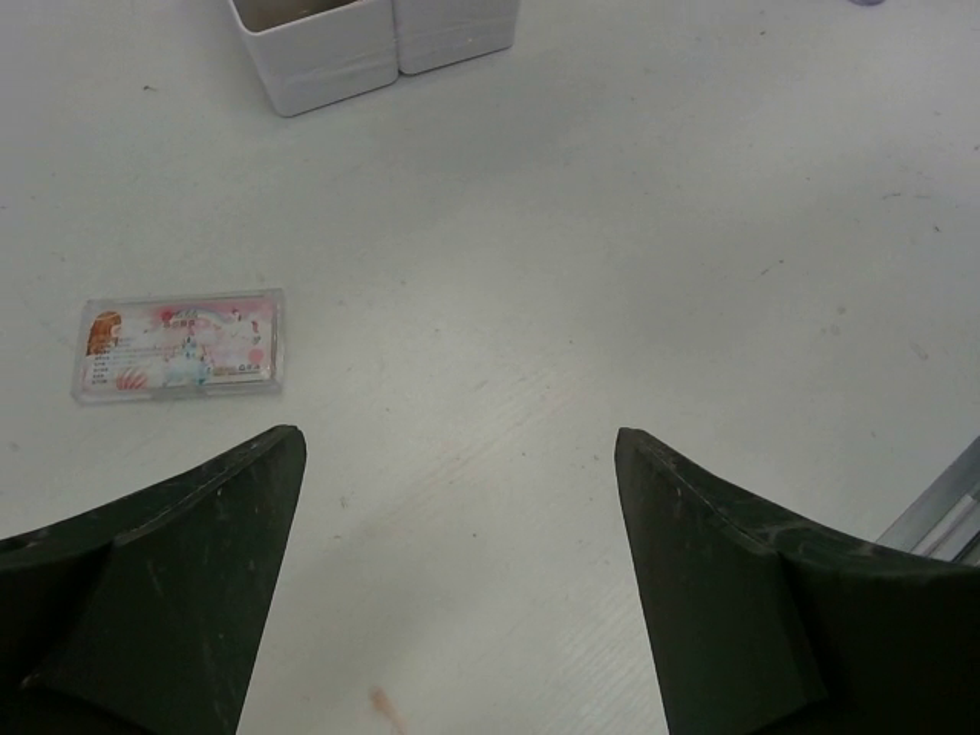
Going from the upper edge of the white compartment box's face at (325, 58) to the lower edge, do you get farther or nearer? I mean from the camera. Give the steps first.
Normal (right, down, forward): x=0.42, y=0.87, z=-0.27
Result: Farther
